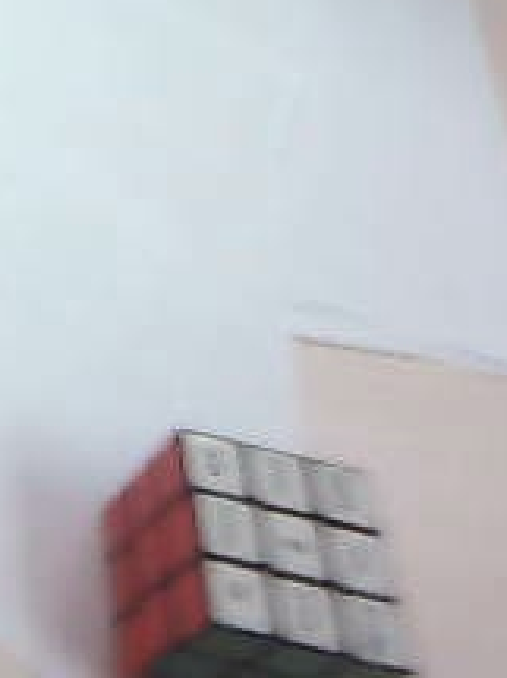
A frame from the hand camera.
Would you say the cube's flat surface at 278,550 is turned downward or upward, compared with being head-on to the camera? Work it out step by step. Normal (right, down, forward): (0.48, -0.52, -0.71)
Result: Up.
